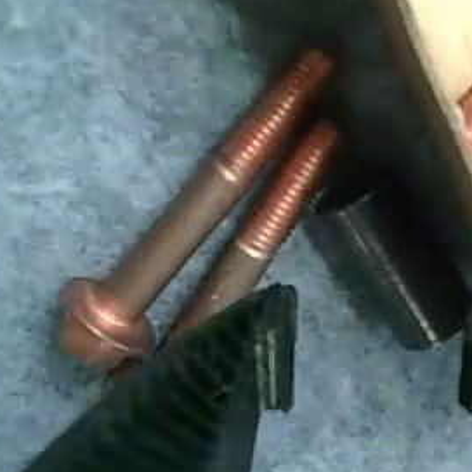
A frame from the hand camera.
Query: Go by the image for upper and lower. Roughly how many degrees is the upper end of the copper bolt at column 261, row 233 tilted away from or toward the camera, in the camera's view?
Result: toward by 11°
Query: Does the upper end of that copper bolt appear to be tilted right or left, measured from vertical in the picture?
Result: right
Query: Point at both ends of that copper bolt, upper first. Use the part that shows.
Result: column 335, row 127 and column 184, row 343
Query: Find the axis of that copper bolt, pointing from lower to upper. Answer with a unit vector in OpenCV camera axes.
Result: x=0.55, y=-0.81, z=-0.21
